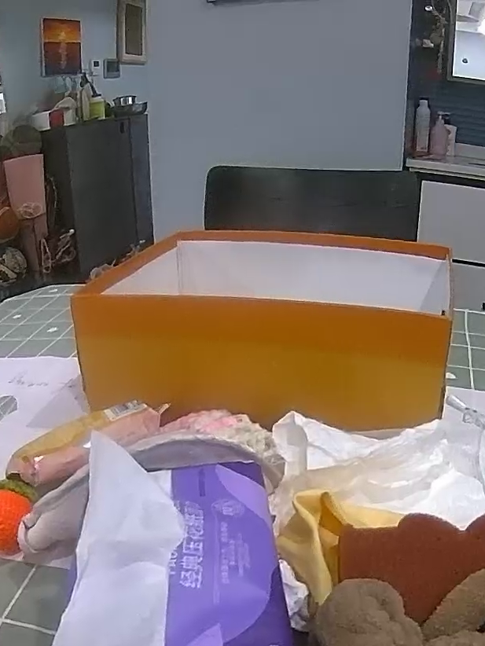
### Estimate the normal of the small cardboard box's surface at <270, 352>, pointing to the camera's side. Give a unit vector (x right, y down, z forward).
[-0.30, 0.34, -0.89]

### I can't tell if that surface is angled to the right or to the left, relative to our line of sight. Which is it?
to the left

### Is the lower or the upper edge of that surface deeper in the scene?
the lower edge

